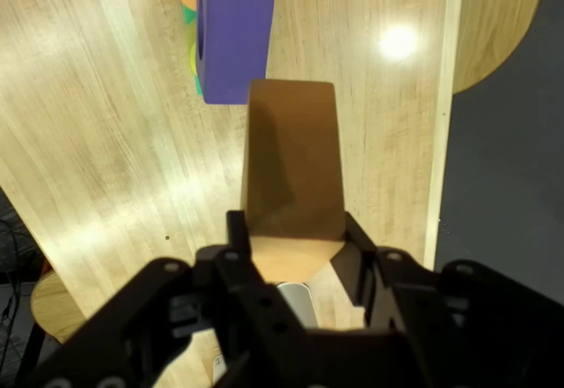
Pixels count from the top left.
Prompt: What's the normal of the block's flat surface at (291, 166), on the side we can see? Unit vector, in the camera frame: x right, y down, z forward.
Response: x=0.16, y=-0.41, z=-0.90

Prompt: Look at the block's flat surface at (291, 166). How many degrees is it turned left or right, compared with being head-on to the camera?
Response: 12° right.

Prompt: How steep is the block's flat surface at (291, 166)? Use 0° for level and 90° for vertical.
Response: 57°.

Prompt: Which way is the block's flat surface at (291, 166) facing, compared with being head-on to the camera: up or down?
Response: Up.

